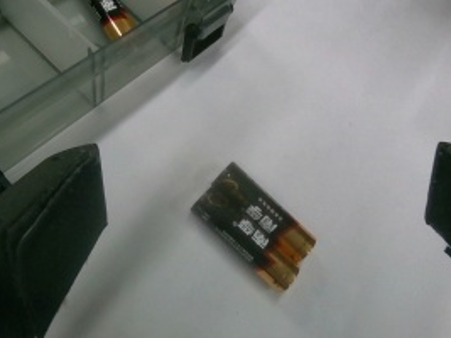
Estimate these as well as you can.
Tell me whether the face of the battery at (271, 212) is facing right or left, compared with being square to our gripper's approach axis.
Right

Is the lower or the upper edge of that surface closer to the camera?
The lower edge

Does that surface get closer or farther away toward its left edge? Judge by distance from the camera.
Closer

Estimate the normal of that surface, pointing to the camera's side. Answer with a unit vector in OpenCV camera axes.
x=0.25, y=-0.27, z=-0.93

